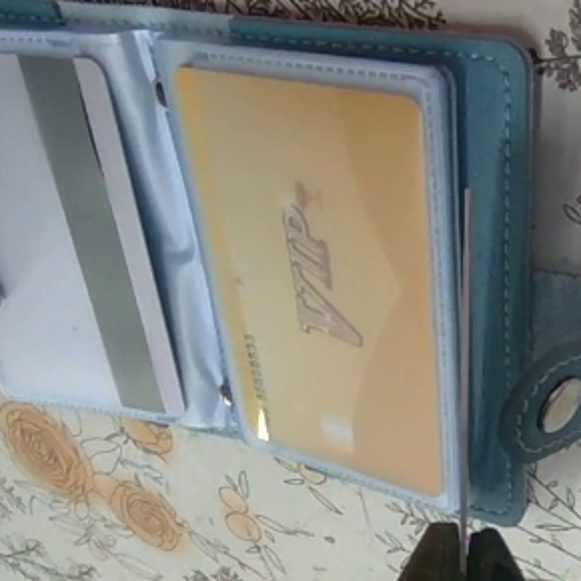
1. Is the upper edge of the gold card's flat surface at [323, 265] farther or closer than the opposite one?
closer
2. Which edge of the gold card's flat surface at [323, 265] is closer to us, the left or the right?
right
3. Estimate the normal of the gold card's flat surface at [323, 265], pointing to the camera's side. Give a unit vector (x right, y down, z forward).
x=-0.61, y=0.42, z=-0.67
